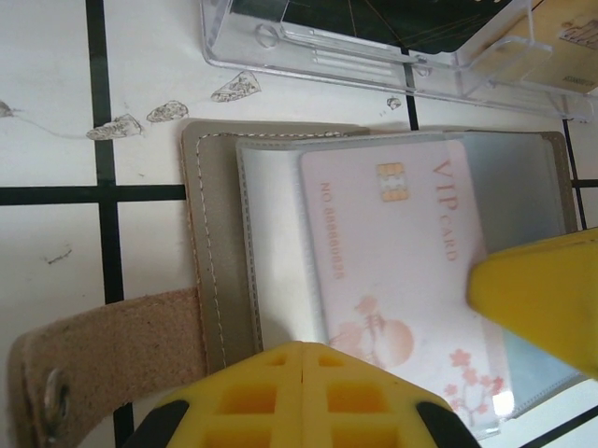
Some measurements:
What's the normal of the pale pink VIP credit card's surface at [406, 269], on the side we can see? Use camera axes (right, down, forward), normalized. (0.37, -0.16, -0.91)
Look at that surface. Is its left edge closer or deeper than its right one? closer
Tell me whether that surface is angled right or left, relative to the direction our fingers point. right
